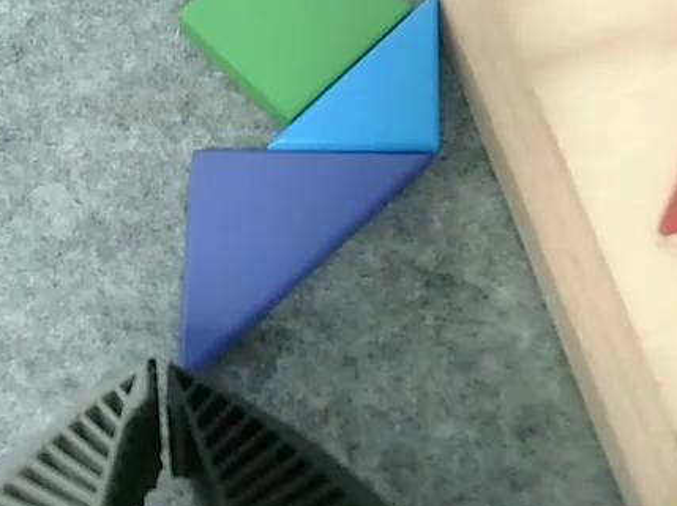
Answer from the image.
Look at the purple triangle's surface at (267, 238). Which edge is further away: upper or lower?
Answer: The upper edge
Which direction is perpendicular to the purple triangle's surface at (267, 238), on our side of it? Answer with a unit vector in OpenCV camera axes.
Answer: [0.05, -0.23, -0.97]
